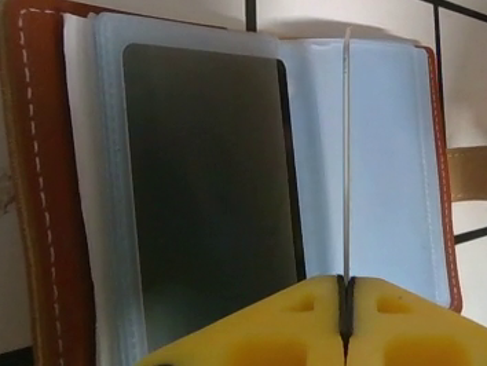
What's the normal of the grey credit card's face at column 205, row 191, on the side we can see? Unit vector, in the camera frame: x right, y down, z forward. [0.66, 0.00, -0.75]
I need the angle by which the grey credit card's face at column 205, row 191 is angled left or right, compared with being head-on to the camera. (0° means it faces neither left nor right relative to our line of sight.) 38 degrees right
